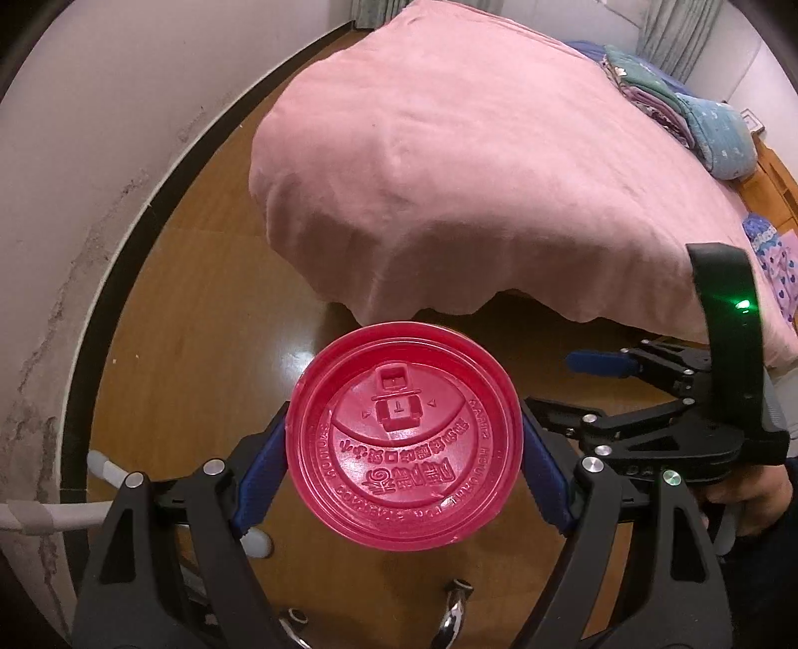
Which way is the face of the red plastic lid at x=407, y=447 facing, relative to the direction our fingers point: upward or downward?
Up.

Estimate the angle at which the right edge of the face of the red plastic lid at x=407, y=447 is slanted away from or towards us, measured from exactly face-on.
1° away.

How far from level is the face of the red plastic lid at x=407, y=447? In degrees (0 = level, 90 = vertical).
10°.

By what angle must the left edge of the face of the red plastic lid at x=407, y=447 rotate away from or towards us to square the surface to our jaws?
Turn it 1° towards us.

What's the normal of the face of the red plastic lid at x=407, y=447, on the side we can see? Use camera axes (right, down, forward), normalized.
(-0.01, -0.47, -0.88)

